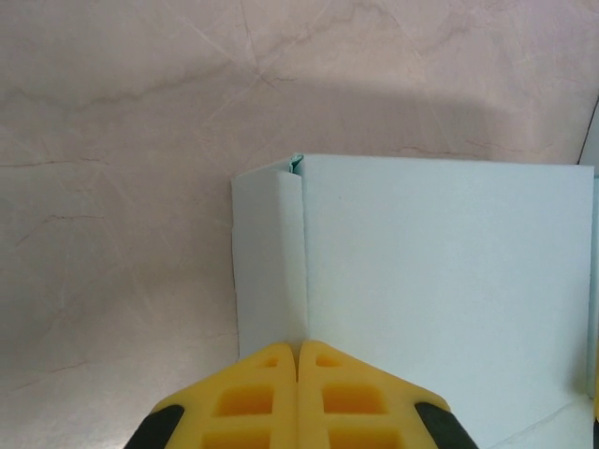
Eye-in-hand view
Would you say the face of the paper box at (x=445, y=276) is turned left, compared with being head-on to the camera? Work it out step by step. Normal (right, down, forward): (0.43, 0.04, -0.90)
Result: No.
